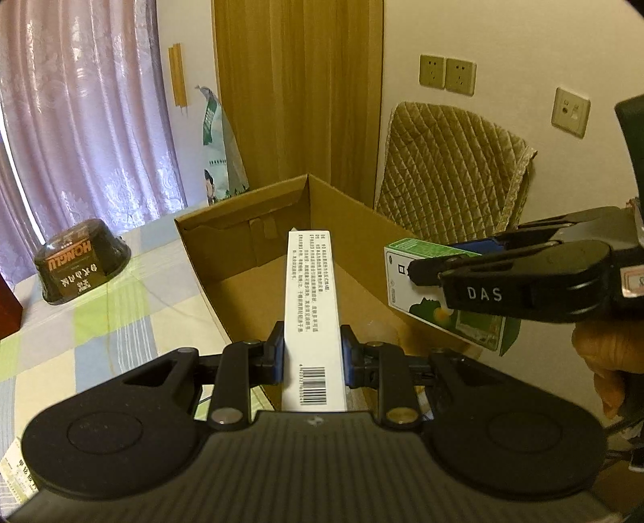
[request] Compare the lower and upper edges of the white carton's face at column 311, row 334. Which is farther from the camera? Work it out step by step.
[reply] Normal (right, down, forward): [0.01, -0.73, -0.69]
Result: upper
